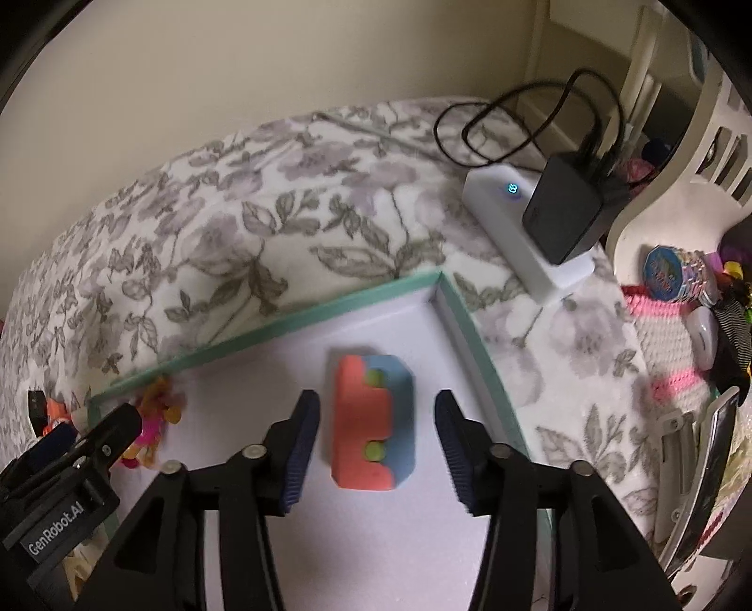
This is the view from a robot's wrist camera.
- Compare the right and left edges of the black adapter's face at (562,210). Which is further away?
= The left edge
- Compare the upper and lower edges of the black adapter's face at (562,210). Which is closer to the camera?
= The upper edge
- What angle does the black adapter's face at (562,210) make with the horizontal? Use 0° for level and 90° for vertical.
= 89 deg
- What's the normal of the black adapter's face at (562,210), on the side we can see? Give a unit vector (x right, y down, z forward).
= (-0.90, 0.41, -0.12)
